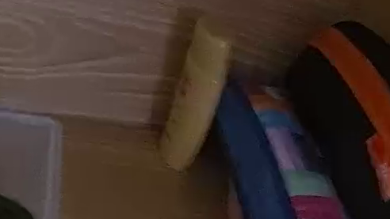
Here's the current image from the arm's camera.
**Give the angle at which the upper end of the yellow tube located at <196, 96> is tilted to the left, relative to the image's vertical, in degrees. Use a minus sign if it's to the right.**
-17

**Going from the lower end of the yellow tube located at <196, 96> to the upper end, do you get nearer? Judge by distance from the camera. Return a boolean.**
True

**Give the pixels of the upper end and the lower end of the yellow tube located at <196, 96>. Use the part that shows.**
<216, 21> and <171, 169>

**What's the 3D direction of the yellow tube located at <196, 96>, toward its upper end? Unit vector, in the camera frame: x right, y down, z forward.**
[0.31, -0.82, -0.49]

